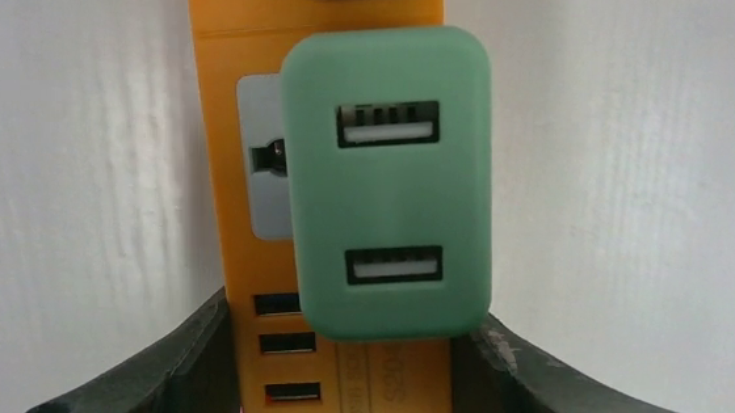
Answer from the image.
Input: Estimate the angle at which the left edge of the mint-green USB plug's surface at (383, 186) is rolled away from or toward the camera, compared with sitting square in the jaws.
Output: 0°.
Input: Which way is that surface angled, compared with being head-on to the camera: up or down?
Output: Down.
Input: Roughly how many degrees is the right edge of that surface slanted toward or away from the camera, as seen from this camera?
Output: Away from the camera by 3°.
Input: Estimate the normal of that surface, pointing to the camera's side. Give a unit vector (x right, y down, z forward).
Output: [0.03, 0.25, -0.97]
